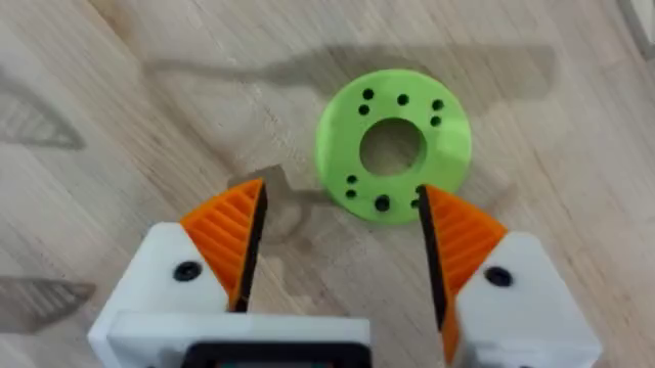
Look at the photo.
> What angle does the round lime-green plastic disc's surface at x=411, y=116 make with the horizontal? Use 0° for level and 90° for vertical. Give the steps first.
Normal (right, down, forward): [-0.01, 0.23, -0.97]
Up: [-0.01, 0.24, -0.97]
Result: 1 deg
